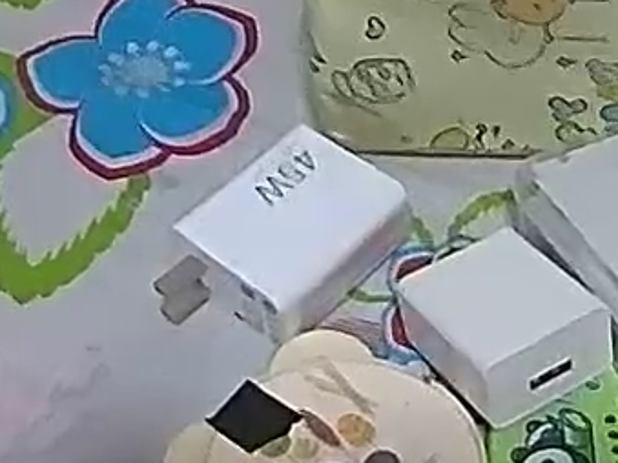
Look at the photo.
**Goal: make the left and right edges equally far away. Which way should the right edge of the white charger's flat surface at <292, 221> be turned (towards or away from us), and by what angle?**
Turn it 2° away from us.

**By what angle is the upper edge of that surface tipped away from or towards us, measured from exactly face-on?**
37° away from us.

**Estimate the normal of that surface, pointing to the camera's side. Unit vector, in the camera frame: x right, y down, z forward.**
[-0.01, -0.59, -0.81]

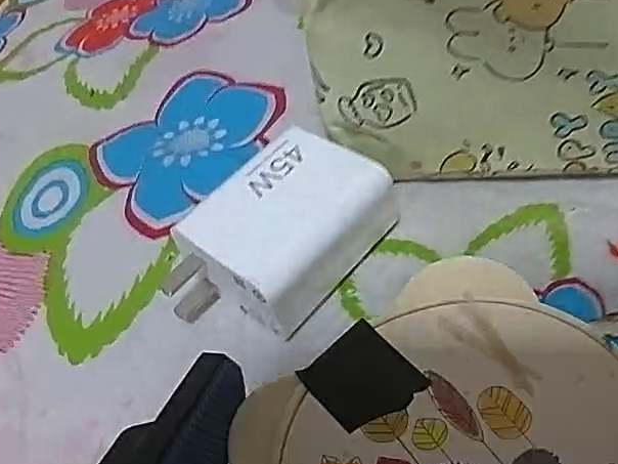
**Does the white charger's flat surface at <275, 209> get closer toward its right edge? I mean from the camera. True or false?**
True.

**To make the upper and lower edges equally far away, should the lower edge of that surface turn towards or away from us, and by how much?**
Turn it 42° away from us.

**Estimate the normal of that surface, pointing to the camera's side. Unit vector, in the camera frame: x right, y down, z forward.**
[-0.16, -0.63, -0.76]

